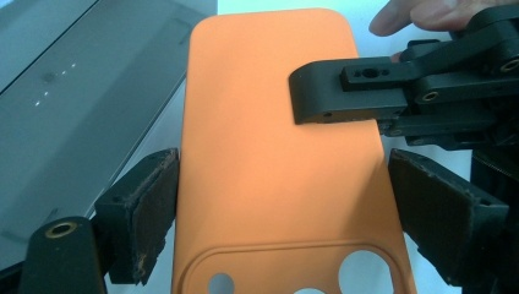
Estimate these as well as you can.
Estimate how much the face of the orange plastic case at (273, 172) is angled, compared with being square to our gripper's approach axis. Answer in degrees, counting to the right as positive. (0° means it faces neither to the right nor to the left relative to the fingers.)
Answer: 0
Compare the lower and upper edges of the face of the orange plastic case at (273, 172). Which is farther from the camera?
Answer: The upper edge
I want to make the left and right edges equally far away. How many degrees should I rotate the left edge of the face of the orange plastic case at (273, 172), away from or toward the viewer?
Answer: Turn it 3° away from the viewer
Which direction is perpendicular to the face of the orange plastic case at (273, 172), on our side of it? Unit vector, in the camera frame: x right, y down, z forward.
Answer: x=0.00, y=-0.39, z=-0.92
